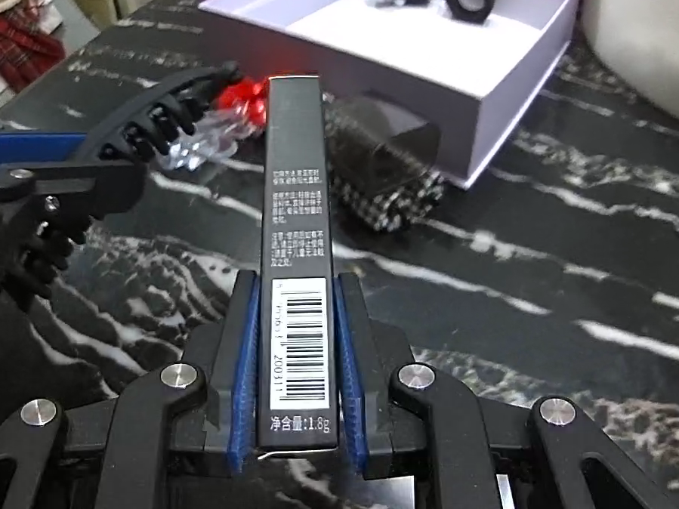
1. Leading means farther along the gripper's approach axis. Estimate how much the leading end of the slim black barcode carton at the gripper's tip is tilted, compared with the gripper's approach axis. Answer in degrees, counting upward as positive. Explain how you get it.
Ends: upper <295, 76>; lower <297, 450>
Axis, lower to upper (right, down, forward): (-0.06, -0.87, 0.49)
Fingers: (-0.08, -0.44, 0.89)
Result: 34
